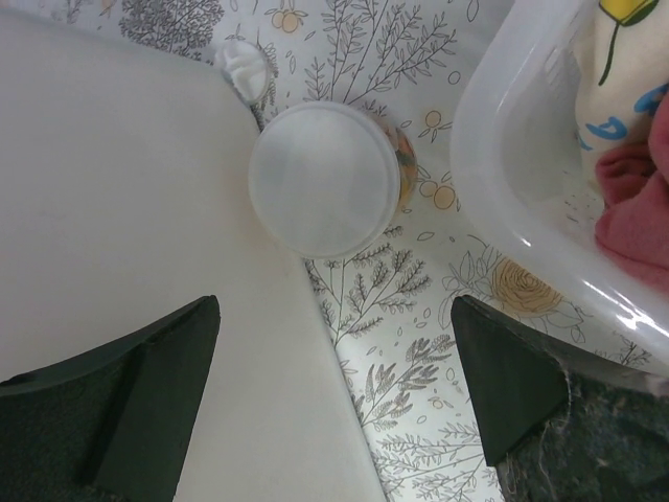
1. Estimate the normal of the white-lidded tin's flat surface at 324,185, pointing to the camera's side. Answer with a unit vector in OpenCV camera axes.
[-0.29, 0.19, -0.94]
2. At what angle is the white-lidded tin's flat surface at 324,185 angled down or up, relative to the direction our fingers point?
38° up.
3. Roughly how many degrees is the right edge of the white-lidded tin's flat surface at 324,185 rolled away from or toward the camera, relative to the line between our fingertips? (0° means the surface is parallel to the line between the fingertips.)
16° toward the camera.
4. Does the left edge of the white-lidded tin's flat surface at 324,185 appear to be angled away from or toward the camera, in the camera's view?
Away from the camera.
